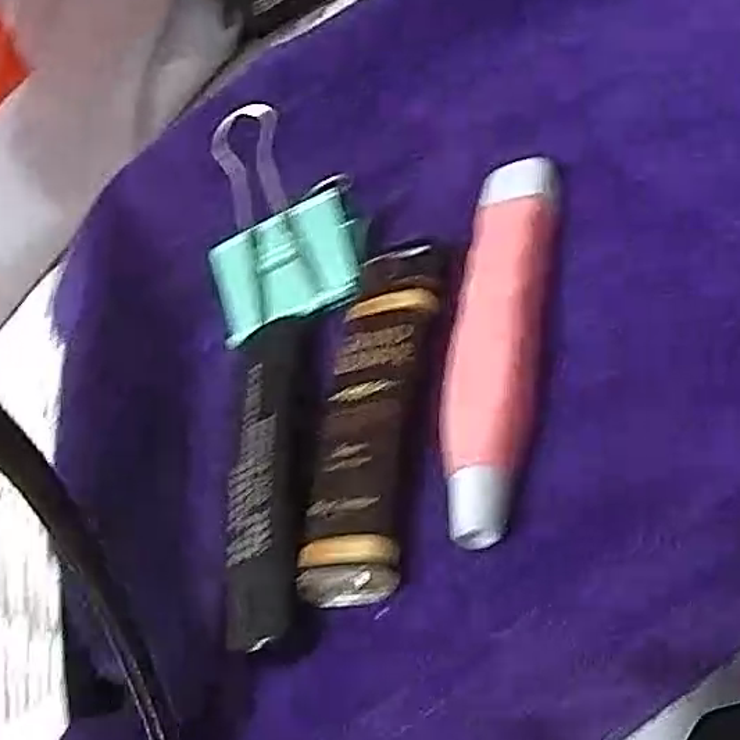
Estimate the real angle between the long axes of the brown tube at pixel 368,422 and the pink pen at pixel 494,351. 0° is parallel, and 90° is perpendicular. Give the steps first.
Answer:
Ends: upper 412,237; lower 343,610
Axis, lower to upper (right, down, forward): (0.20, -0.83, 0.51)
Other ends: upper 534,156; lower 473,549
Other axis, lower to upper: (0.20, -0.85, 0.50)
Result: 1°
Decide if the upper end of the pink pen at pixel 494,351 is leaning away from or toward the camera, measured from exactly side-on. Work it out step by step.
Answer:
Ends: upper 534,156; lower 473,549
Axis, lower to upper (right, down, forward): (0.20, -0.85, 0.50)
Result: Away
